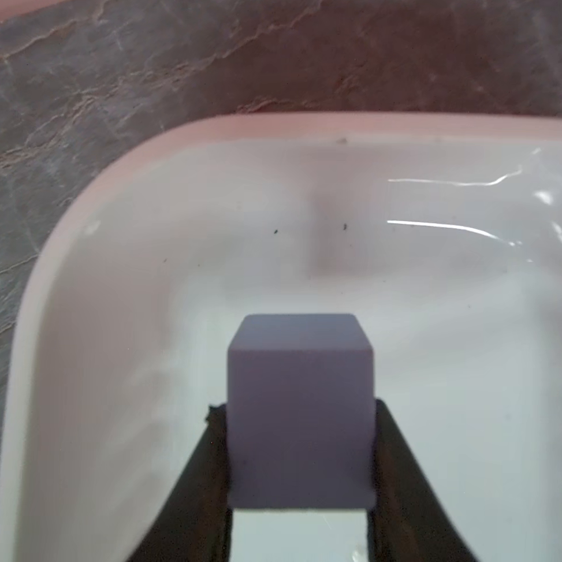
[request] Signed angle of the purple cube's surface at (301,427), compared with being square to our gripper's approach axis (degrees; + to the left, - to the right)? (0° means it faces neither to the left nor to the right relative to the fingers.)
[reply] 0
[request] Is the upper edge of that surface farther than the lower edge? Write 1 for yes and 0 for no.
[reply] 0
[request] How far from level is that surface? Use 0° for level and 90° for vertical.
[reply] 4 degrees
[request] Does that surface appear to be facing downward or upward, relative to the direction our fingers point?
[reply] up
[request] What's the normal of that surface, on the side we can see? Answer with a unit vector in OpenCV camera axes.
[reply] x=-0.03, y=0.11, z=-0.99
